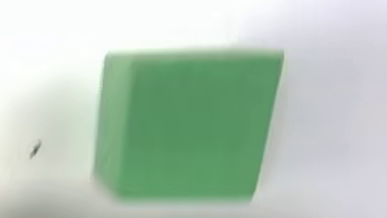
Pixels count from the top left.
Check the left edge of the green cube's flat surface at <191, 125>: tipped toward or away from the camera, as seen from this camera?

toward

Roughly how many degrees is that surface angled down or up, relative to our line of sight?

down by 10°

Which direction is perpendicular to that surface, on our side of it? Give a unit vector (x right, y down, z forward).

(0.28, 0.15, -0.95)

